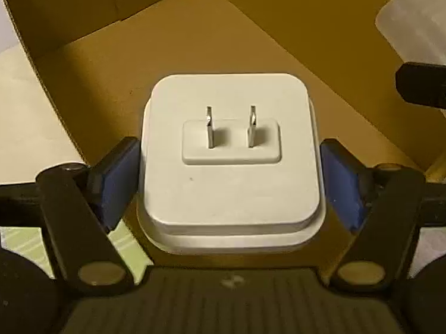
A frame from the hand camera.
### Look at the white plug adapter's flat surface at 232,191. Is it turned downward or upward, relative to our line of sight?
Up

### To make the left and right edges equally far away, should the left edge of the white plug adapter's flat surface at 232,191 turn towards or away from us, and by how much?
0°

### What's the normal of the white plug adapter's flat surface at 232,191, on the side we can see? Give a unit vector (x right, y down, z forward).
[-0.01, -0.42, -0.91]

